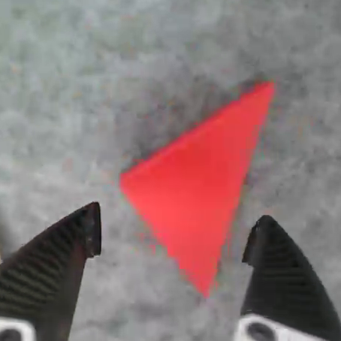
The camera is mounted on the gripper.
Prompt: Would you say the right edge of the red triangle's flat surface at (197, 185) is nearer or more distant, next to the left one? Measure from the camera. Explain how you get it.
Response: Normal (right, down, forward): [0.10, 0.36, -0.93]
Result: More distant.

